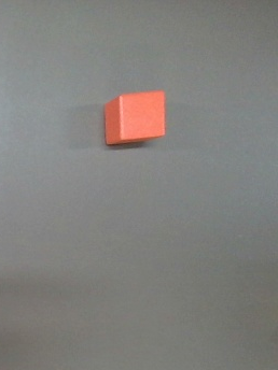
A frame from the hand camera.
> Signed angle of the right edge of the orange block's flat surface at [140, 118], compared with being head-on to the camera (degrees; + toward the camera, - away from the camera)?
-24
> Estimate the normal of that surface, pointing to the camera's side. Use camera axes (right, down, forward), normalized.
x=0.41, y=0.03, z=-0.91
